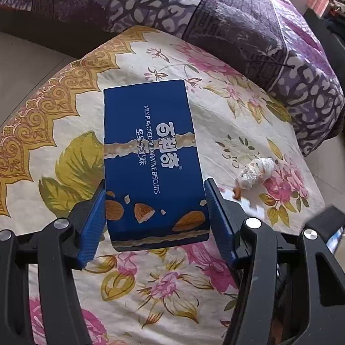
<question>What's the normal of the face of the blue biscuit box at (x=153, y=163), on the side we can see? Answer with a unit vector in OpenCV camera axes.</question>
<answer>(0.05, -0.19, -0.98)</answer>
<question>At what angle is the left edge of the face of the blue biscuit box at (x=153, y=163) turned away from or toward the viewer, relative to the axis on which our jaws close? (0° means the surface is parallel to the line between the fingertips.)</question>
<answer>away from the viewer by 2°</answer>
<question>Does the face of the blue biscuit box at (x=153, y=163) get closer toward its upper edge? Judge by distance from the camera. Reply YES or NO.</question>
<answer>NO</answer>
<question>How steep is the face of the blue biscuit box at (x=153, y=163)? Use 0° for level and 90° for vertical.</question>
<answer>16°</answer>
